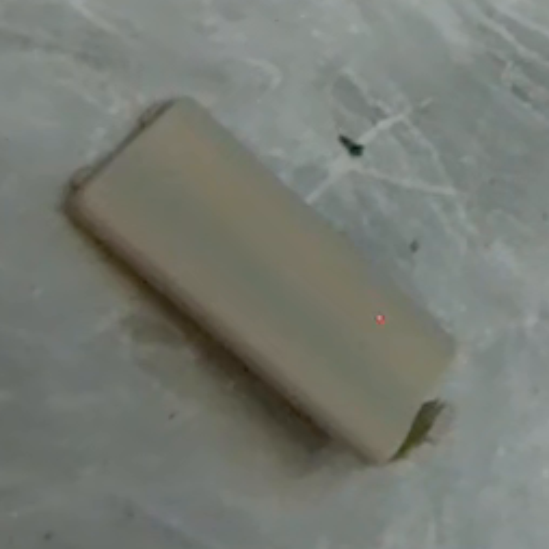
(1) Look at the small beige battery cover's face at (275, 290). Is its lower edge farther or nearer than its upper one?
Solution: Nearer
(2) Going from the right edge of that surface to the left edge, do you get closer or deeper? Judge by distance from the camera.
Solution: Closer
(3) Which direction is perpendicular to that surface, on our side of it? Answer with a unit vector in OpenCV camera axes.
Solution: (0.56, -0.39, -0.73)
